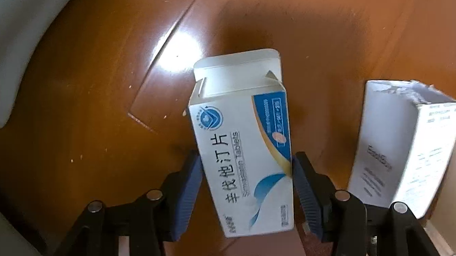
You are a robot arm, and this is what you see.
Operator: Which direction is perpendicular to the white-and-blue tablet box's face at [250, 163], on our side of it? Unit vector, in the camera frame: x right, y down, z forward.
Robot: [-0.05, 0.37, -0.93]
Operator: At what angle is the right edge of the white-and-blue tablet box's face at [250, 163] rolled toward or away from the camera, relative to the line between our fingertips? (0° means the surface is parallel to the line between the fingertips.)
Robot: 1° away
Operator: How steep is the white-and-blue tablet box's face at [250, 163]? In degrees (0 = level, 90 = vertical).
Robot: 2°
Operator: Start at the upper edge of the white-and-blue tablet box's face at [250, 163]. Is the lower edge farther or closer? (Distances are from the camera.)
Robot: farther
